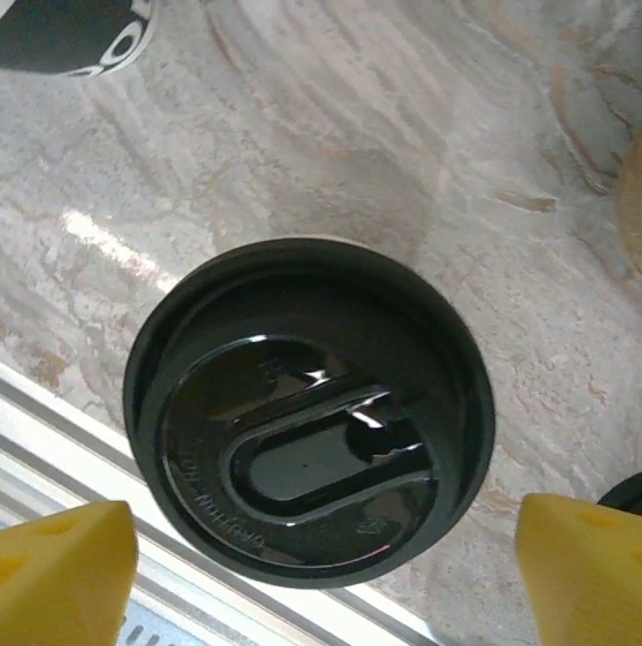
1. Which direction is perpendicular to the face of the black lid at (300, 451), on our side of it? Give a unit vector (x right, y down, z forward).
(-0.12, 0.31, -0.94)
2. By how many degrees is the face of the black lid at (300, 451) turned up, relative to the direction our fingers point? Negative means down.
7
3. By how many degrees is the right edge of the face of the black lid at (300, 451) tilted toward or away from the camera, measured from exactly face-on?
11 degrees toward the camera
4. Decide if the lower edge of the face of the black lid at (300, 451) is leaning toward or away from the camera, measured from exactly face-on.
away from the camera
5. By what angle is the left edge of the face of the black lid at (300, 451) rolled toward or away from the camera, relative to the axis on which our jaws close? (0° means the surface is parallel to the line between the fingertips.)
7 degrees away from the camera
